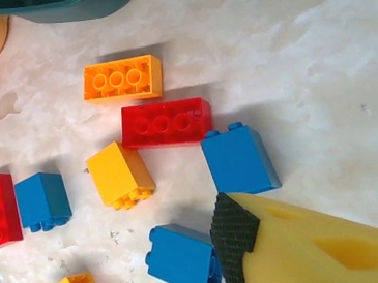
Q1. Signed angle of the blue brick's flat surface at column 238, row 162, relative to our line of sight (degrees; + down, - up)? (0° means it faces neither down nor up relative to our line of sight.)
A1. -4

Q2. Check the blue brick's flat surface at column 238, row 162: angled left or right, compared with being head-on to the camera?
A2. Left

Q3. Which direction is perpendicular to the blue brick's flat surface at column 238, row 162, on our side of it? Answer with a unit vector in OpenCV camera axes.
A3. (-0.34, -0.11, -0.93)

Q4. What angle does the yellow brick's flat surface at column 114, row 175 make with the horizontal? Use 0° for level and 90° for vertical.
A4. 0°

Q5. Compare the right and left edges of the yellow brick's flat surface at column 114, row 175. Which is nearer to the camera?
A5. The right edge

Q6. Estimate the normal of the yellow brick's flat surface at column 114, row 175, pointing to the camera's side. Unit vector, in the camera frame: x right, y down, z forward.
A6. (-0.35, -0.09, -0.93)

